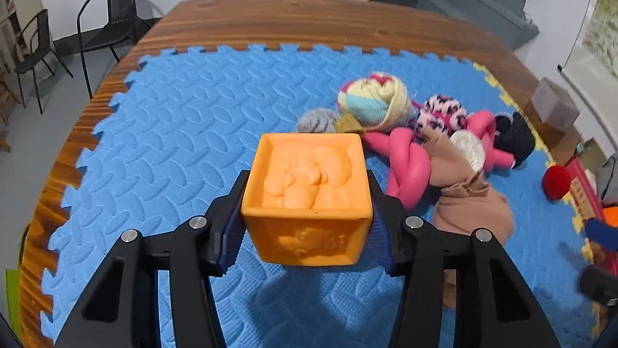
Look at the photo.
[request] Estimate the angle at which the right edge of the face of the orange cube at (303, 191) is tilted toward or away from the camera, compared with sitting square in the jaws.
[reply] 5° toward
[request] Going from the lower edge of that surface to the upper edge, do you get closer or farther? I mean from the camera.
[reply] farther
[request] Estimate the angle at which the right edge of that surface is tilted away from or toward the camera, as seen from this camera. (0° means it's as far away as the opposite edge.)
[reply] 5° toward
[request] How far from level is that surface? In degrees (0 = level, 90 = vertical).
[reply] 11°
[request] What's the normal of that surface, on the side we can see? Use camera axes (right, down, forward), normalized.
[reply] x=-0.06, y=-0.65, z=-0.76
